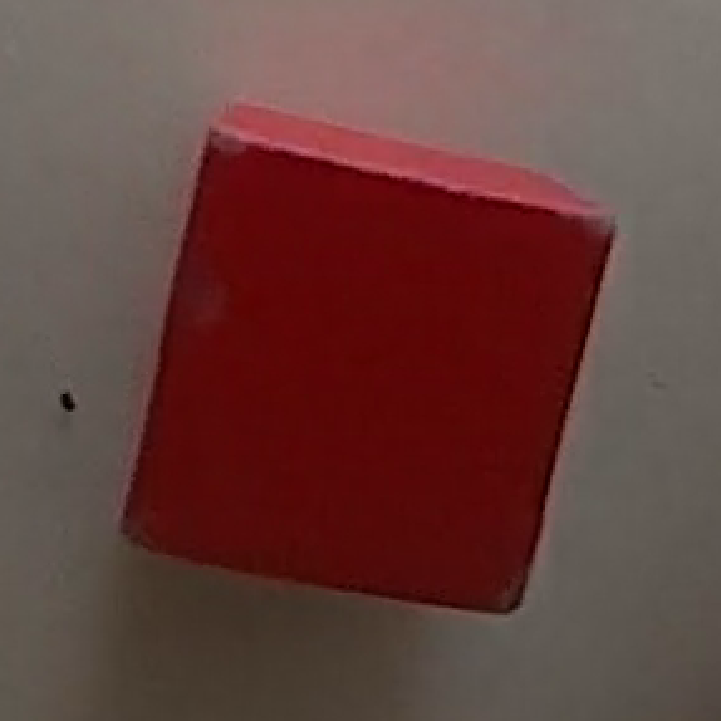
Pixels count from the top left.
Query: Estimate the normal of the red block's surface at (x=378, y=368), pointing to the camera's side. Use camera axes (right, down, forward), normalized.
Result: x=0.10, y=0.25, z=-0.96
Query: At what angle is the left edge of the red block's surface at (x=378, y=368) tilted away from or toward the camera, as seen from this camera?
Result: 7 deg toward the camera
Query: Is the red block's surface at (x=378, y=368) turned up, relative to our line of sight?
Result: nope
